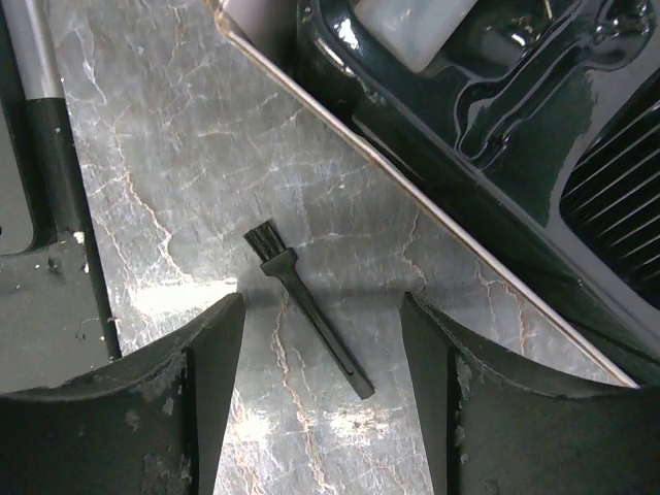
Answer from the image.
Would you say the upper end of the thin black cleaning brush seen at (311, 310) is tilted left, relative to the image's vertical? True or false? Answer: True
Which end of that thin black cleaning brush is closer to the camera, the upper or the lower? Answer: Upper
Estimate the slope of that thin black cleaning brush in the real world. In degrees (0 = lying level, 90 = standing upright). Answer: 1 deg
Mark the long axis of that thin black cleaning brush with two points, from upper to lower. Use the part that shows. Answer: (256, 226) and (369, 396)
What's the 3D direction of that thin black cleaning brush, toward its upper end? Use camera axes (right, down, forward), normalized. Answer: x=-0.53, y=-0.83, z=-0.18
